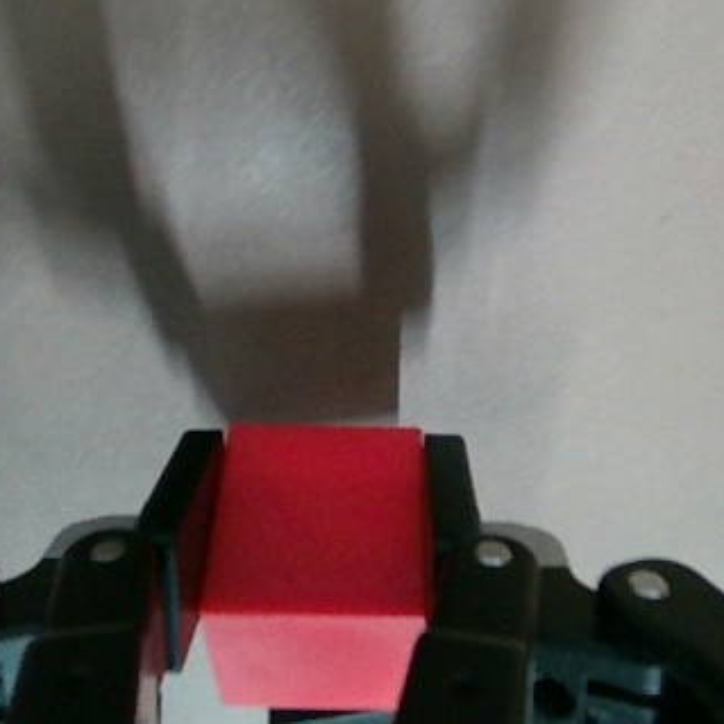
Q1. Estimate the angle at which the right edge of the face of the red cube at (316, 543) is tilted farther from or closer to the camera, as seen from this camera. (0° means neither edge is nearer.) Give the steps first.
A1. Normal (right, down, forward): (-0.03, -0.63, -0.78)
Result: 5° closer

